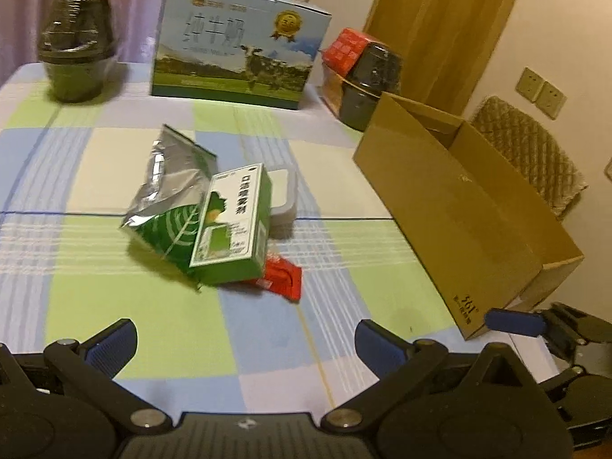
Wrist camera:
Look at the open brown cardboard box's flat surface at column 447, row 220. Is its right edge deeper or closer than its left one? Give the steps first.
Normal (right, down, forward): [-0.89, 0.02, -0.46]
Result: closer
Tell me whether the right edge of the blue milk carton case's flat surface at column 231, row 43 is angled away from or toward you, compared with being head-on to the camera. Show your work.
Normal (right, down, forward): [0.34, 0.73, -0.60]
Result: away from me
